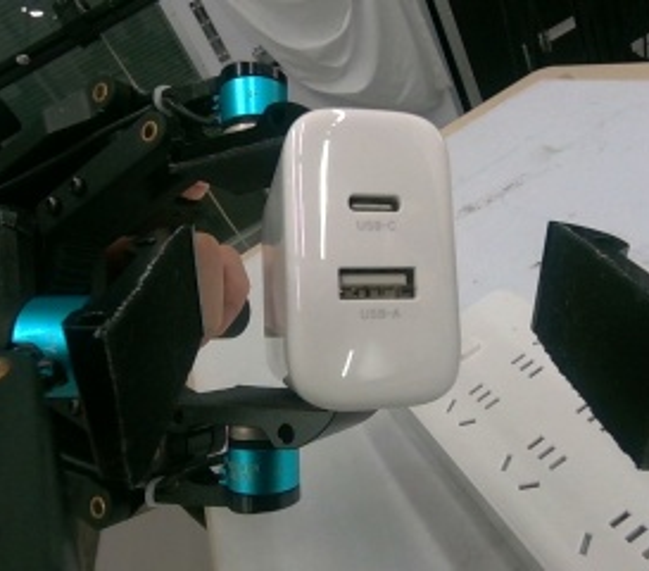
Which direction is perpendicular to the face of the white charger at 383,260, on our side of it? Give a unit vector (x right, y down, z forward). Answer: [0.15, -0.14, -0.98]
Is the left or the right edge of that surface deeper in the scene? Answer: the right edge
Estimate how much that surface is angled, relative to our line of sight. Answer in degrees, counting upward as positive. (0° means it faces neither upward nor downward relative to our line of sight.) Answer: 11
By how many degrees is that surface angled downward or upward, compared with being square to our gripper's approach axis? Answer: upward by 26 deg
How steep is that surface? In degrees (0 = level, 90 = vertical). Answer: 61 deg
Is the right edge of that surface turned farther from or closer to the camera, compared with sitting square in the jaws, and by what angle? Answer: farther from the camera by 9 deg
